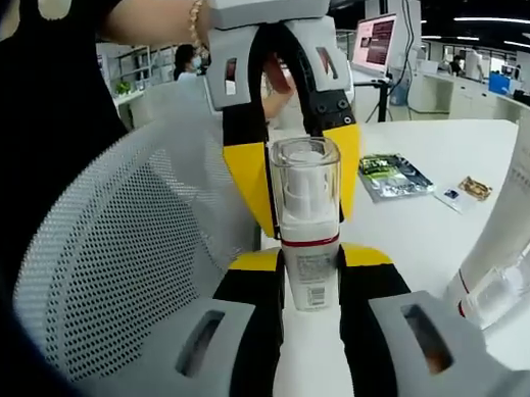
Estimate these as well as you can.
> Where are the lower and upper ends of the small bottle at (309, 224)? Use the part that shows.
(314, 310) and (304, 137)
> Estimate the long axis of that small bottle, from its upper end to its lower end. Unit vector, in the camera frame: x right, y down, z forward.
[0.12, 0.90, 0.42]
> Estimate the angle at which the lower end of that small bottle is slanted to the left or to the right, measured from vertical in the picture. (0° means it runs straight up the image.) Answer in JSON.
{"direction": "right", "degrees": 3}
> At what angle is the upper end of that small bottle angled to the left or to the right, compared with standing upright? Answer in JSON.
{"direction": "left", "degrees": 1}
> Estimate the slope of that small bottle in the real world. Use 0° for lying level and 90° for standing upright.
77 degrees
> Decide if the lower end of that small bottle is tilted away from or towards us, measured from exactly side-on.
away
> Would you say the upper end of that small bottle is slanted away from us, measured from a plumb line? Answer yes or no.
yes
